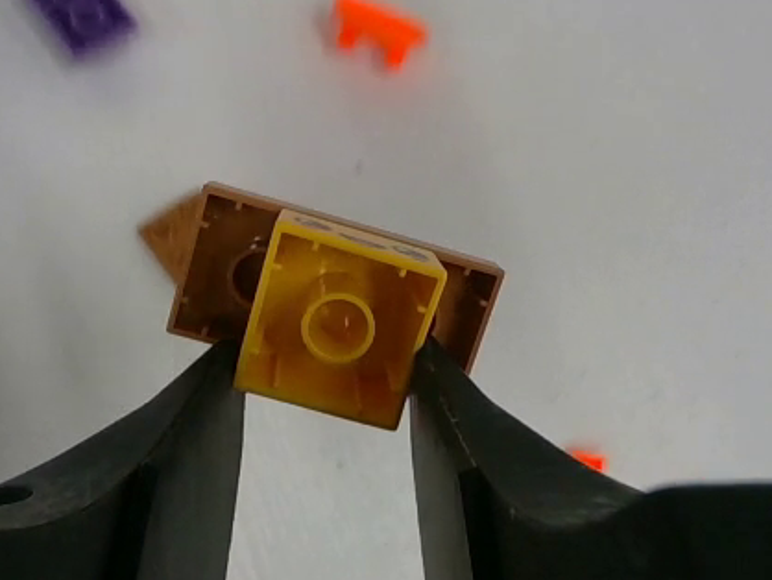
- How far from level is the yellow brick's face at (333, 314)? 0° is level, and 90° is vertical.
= 22°
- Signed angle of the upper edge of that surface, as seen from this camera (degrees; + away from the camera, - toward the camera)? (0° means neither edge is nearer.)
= -10
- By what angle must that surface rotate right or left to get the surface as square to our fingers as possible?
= turn it 4° left
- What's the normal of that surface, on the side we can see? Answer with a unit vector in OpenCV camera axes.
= (0.08, 0.15, -0.99)
